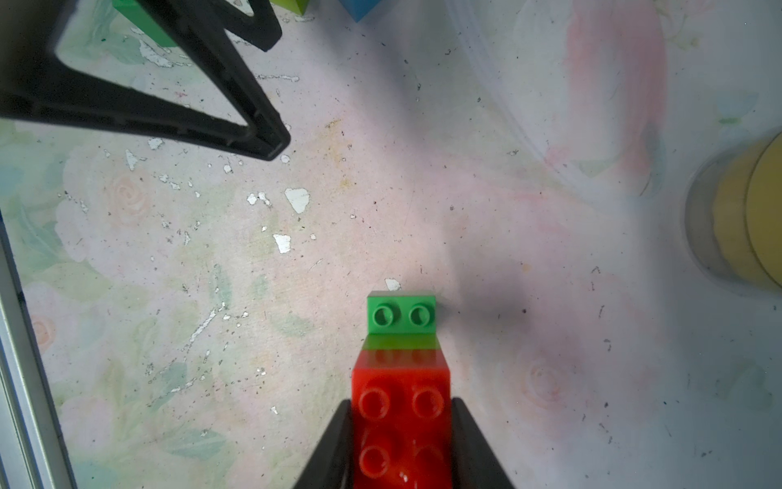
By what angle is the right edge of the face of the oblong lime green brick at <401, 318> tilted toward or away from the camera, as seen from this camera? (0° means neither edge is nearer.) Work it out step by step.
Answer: Normal (right, down, forward): x=0.00, y=-0.04, z=-1.00
Result: Away from the camera by 2 degrees.
